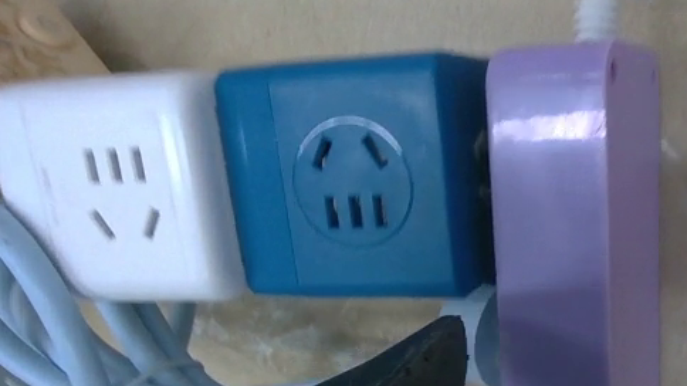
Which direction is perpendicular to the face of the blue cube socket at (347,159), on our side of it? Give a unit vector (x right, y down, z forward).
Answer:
x=-0.51, y=0.16, z=-0.85
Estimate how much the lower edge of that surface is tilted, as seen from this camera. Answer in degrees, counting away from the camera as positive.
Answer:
7
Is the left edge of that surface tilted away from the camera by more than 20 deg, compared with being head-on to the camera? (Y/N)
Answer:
Y
